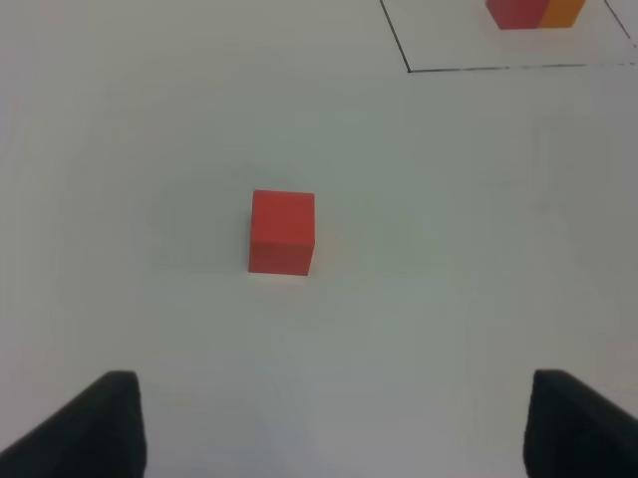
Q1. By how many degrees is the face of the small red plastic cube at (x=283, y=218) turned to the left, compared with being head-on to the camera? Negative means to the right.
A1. -5

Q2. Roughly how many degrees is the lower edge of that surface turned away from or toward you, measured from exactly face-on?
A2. 36 degrees toward

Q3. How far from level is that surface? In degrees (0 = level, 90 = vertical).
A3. 0 degrees

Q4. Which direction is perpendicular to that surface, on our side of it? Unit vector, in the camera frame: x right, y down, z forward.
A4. [0.12, -0.56, -0.82]

